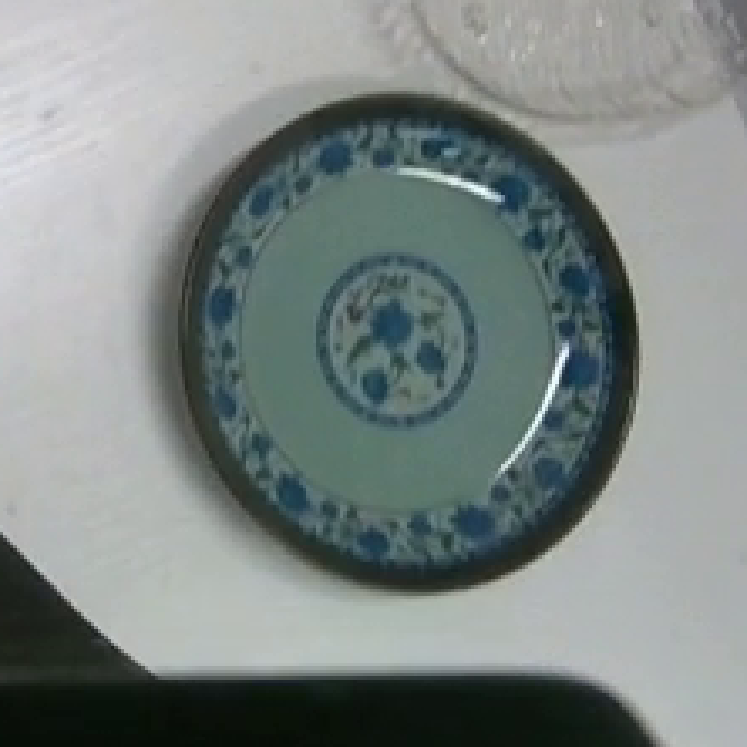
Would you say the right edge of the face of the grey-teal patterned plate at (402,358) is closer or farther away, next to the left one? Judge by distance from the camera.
Farther away
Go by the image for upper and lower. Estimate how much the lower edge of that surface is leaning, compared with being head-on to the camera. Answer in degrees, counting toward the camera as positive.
3
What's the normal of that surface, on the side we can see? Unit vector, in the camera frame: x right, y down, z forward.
[0.49, -0.03, -0.87]
